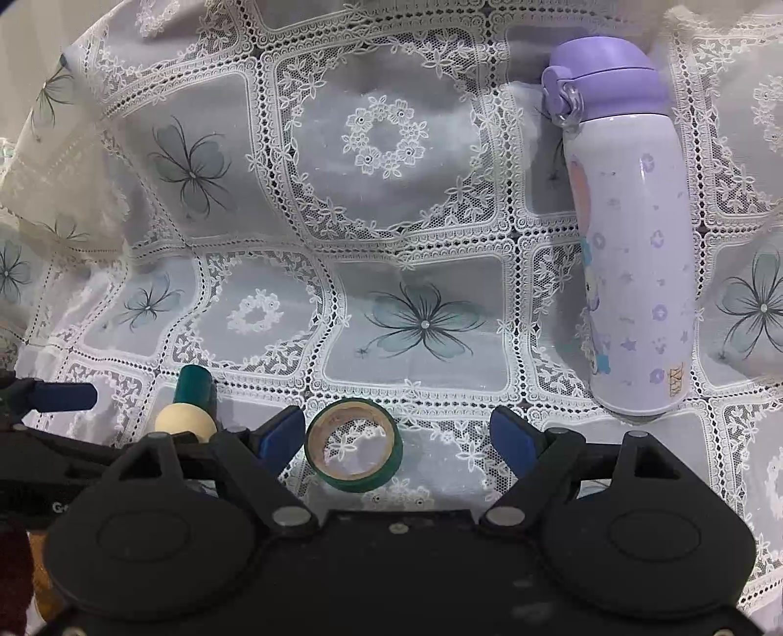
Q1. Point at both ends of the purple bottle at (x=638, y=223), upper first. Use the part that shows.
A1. (x=587, y=37) and (x=642, y=417)

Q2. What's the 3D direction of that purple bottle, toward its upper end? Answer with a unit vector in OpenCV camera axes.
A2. x=-0.25, y=-0.93, z=-0.26

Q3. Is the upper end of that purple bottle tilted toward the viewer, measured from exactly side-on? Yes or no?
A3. yes

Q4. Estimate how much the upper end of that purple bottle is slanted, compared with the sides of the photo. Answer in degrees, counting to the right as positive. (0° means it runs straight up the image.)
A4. -8

